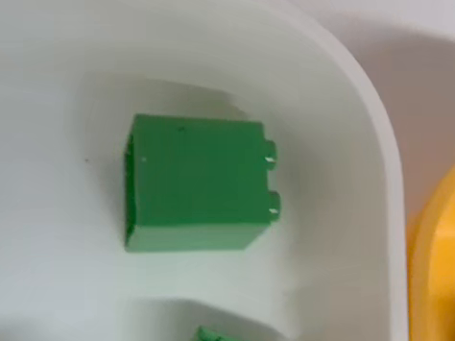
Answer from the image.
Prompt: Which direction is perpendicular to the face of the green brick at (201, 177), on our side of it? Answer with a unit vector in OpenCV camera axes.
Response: [0.21, -0.29, -0.93]

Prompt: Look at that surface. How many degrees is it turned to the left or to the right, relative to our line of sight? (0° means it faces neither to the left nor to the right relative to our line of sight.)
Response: 10° to the right

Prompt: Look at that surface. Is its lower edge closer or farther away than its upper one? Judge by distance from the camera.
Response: closer

